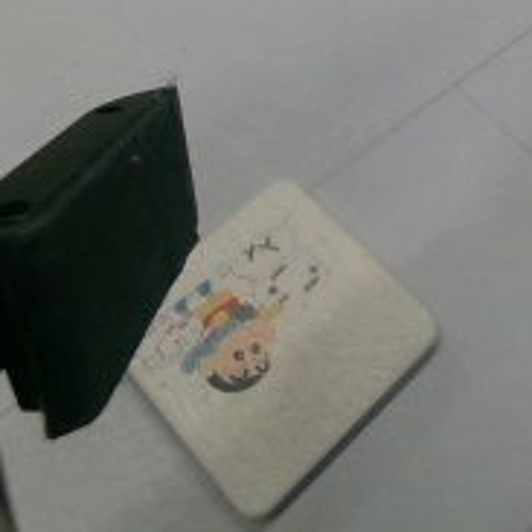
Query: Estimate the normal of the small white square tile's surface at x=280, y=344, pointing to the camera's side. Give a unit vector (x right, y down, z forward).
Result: x=-0.23, y=-0.32, z=-0.92
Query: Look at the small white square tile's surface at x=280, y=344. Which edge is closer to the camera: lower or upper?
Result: the lower edge
